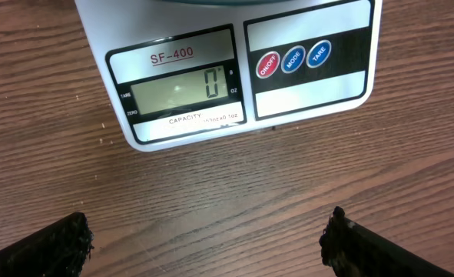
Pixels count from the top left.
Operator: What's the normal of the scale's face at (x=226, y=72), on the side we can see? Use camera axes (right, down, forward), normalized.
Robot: (0.13, 0.44, -0.89)
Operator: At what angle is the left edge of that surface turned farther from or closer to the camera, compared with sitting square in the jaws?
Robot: closer by 4°
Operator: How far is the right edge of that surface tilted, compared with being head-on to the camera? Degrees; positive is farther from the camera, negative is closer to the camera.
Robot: 8
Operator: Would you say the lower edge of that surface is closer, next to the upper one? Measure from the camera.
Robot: no
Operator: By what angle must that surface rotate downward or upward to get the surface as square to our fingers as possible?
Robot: 0°
